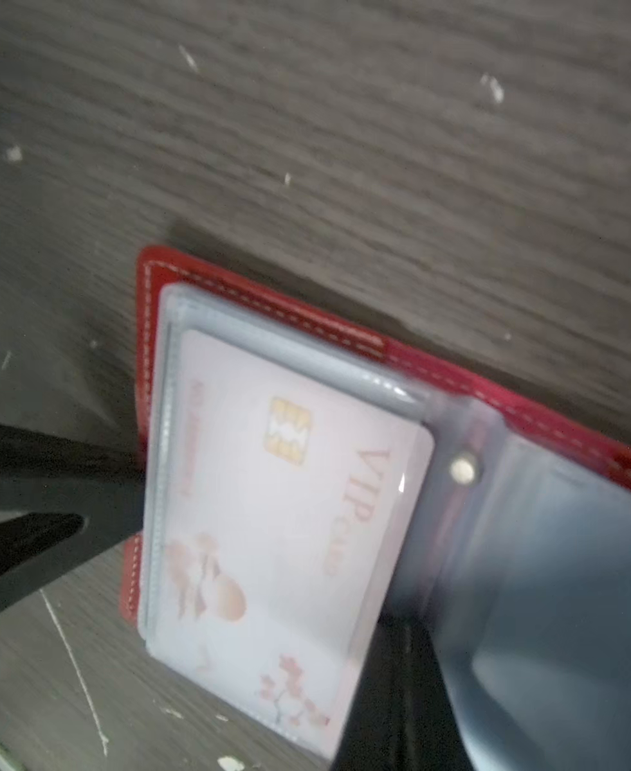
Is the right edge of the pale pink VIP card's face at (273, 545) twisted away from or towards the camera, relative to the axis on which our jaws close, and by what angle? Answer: 18 degrees towards
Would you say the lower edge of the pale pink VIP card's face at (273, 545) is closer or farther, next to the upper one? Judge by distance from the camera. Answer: farther
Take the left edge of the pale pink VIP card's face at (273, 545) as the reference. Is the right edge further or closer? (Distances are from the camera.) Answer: closer
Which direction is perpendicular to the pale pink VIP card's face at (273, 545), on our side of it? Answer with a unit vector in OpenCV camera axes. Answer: [-0.48, 0.21, -0.85]
